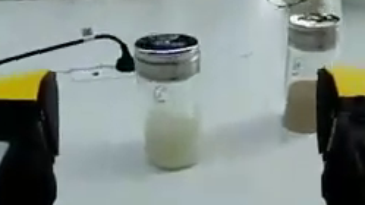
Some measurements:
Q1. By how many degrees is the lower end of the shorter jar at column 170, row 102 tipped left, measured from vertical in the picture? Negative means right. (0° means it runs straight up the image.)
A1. -4

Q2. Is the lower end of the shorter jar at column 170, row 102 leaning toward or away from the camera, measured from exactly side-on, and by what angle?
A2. Away by 34°.

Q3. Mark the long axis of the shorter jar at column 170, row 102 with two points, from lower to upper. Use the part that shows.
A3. column 175, row 169 and column 165, row 33

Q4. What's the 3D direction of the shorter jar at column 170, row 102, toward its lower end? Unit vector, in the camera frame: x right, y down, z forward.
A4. [0.04, 0.85, 0.53]

